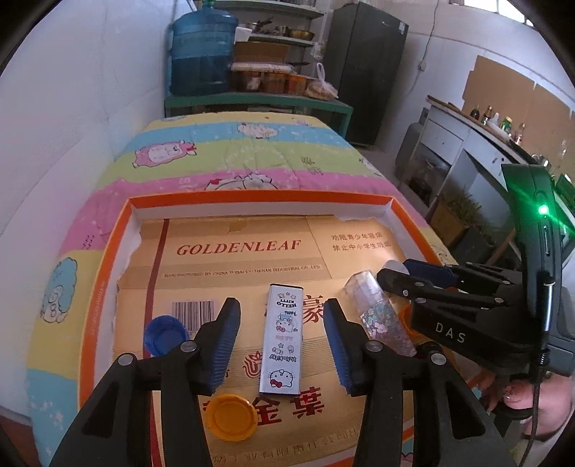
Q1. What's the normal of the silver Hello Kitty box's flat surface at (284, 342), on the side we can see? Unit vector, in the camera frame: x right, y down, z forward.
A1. (0.19, -0.67, -0.72)

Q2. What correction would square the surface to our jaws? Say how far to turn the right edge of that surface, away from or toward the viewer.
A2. turn it toward the viewer by 9°

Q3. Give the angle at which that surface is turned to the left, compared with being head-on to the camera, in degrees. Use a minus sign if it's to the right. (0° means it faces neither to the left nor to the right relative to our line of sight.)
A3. -11

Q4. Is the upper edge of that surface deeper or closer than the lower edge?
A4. deeper

